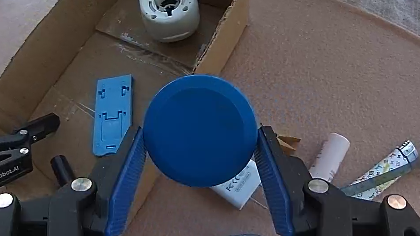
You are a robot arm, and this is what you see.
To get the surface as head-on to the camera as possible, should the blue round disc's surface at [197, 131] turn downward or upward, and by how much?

Turn it up by 10°

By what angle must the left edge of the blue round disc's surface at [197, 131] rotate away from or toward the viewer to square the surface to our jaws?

Turn it toward the viewer by 3°

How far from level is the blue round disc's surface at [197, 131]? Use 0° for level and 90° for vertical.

28°

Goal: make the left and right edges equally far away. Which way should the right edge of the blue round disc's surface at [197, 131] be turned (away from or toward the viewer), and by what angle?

Turn it away from the viewer by 4°

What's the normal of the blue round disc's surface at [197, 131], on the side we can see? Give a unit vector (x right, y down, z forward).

[-0.02, 0.12, -0.99]

